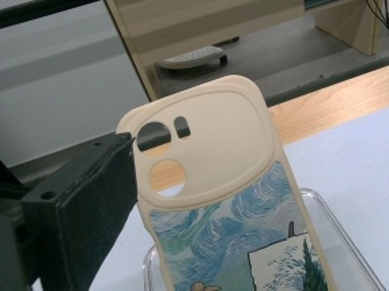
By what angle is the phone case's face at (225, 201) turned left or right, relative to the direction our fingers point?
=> right by 5°
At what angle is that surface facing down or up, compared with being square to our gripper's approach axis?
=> up by 24°
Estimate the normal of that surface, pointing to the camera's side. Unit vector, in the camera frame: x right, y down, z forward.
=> (-0.05, -0.05, -1.00)
